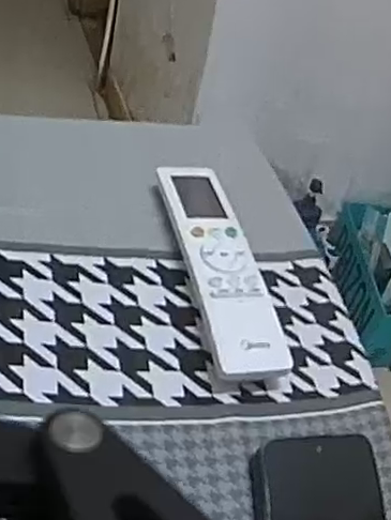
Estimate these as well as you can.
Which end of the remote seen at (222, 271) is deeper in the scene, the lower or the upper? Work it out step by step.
Ends: upper (177, 158); lower (258, 386)
Axis, lower to upper (right, down, forward): (-0.27, -0.67, 0.69)
Result: the upper end

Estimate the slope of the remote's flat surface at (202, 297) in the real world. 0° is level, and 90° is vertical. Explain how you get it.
Normal (right, down, forward): (0.27, -0.74, -0.62)
Up: (0.30, -0.74, -0.60)
Result: 2 degrees

